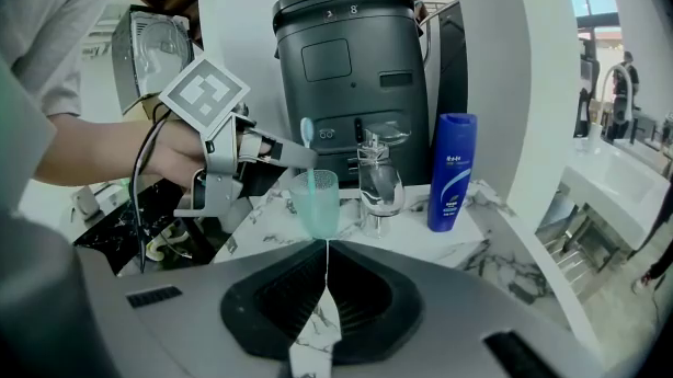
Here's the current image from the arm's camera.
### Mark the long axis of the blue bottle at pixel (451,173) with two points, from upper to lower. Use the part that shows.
(460,113) and (435,232)

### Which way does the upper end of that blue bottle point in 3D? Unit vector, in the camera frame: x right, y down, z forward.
(-0.09, -0.84, -0.54)

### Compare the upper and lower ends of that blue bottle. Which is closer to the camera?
the upper end

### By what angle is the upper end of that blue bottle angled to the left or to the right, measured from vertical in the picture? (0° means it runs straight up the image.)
12° to the right

